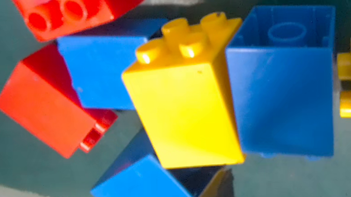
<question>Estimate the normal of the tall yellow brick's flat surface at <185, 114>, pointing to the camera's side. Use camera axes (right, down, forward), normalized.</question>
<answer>(-0.40, 0.59, -0.70)</answer>
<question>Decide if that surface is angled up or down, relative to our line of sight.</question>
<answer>Down</answer>
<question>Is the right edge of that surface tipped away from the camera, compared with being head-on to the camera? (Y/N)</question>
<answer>N</answer>
